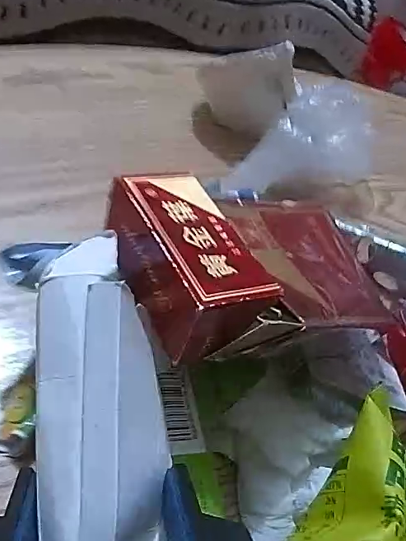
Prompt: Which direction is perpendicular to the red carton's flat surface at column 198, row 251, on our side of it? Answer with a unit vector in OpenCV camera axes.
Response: [0.33, -0.71, -0.62]

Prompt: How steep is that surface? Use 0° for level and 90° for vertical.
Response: 4°.

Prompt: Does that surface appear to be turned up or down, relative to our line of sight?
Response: Up.

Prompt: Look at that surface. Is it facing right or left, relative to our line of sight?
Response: Right.

